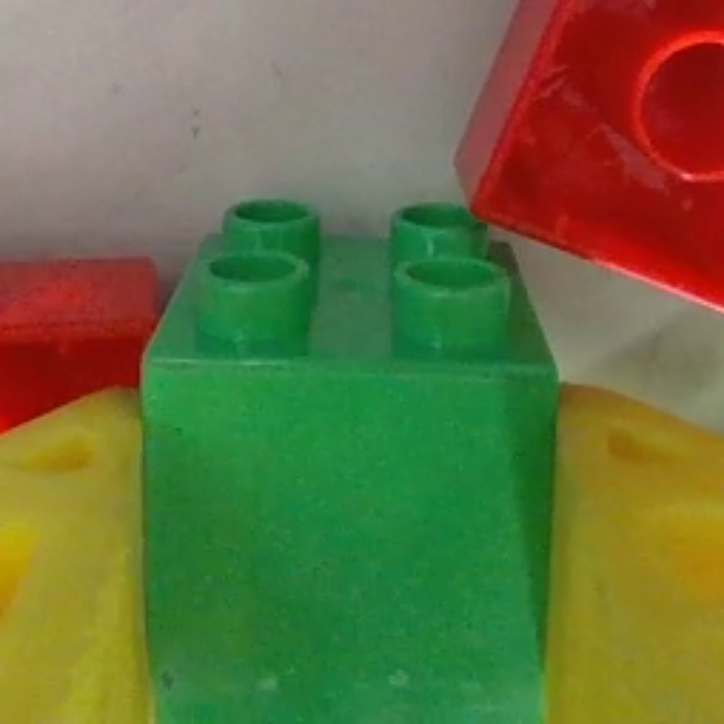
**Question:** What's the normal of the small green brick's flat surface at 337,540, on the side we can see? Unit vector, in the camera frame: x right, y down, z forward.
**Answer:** x=-0.01, y=0.35, z=-0.94

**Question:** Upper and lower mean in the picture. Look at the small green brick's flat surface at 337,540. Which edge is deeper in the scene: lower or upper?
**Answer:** The lower edge.

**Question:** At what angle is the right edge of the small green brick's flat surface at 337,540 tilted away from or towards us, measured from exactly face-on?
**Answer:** 2° towards us.

